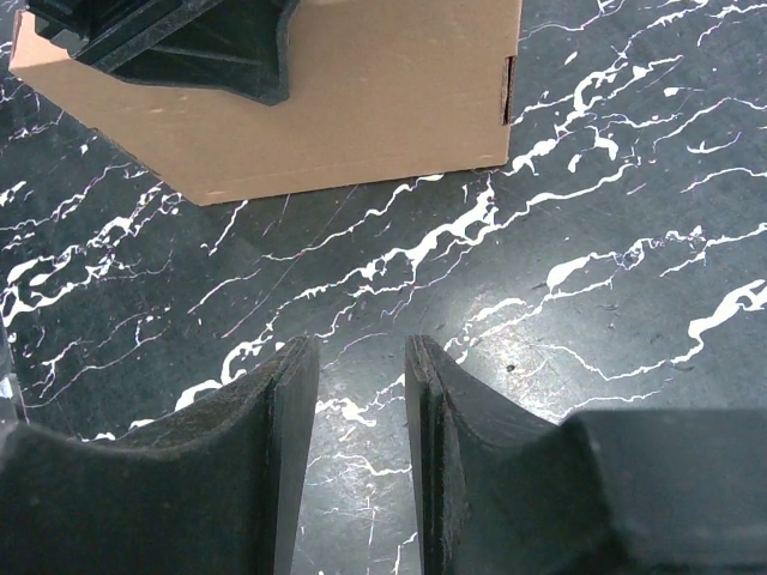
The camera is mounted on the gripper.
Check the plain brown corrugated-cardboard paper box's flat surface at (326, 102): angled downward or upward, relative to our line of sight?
downward
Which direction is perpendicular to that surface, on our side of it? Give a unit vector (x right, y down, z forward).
(0.04, 0.96, -0.28)
